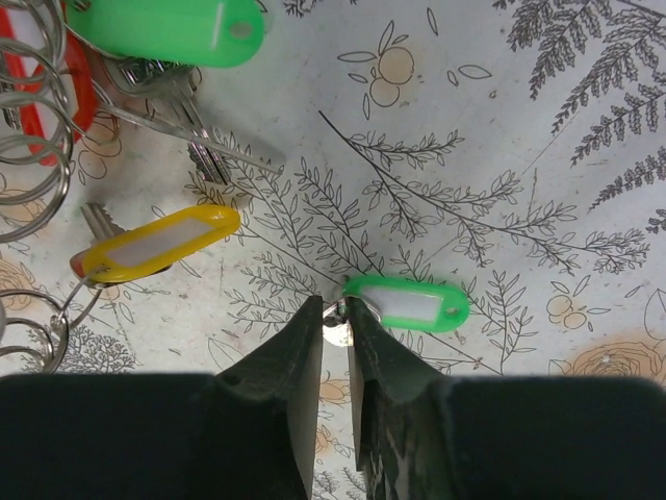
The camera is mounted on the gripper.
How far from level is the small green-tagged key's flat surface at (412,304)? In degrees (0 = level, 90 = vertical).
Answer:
4°.
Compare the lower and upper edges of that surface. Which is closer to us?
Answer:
The upper edge.
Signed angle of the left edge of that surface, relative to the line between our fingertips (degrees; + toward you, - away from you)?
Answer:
-1
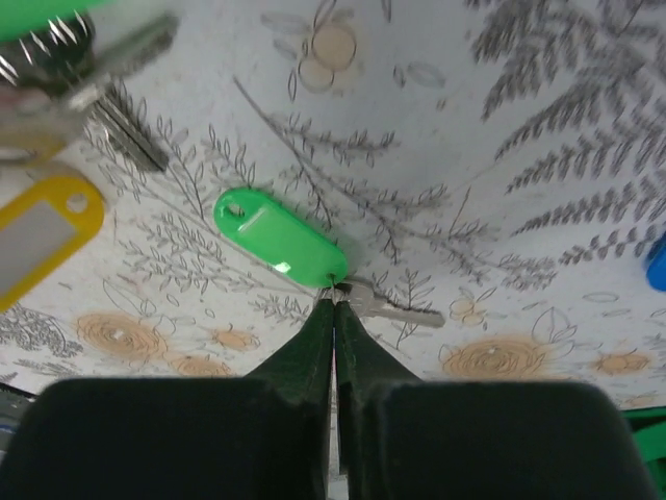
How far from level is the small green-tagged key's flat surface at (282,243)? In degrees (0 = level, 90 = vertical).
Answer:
5°.
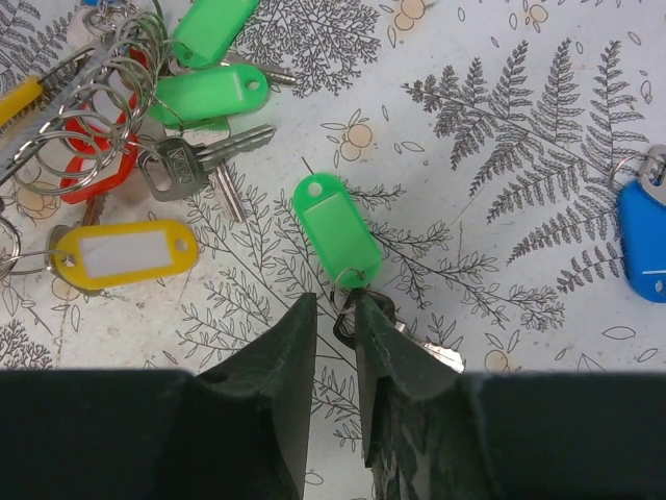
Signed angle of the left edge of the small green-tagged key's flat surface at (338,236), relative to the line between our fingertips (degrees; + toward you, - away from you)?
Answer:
-5
